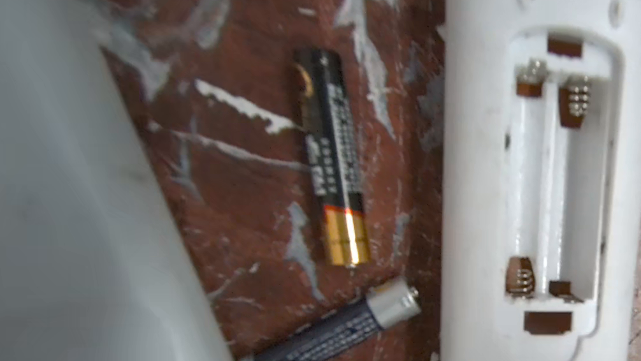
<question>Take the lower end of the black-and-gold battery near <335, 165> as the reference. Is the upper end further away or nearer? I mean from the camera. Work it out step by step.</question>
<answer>Ends: upper <317, 48>; lower <352, 266>
Axis, lower to upper (right, down, forward): x=-0.11, y=-0.99, z=0.11
Result: Further away</answer>
